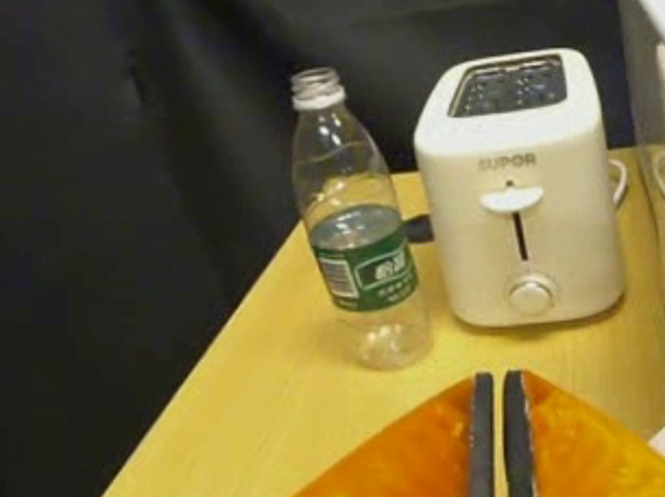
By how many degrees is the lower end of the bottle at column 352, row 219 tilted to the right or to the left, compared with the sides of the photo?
right by 18 degrees

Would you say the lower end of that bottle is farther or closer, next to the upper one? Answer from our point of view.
farther

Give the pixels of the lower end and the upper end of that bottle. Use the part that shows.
column 404, row 366 and column 308, row 69

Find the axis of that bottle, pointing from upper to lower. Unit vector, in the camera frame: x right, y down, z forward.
(0.26, 0.89, 0.37)

